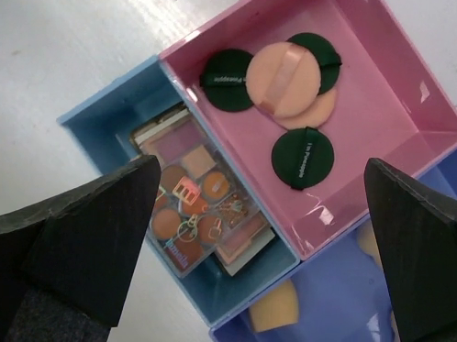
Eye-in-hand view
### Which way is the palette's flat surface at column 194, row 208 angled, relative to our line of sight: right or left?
Right

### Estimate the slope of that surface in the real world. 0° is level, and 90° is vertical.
25°

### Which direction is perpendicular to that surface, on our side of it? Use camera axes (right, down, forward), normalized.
[0.32, -0.15, -0.93]

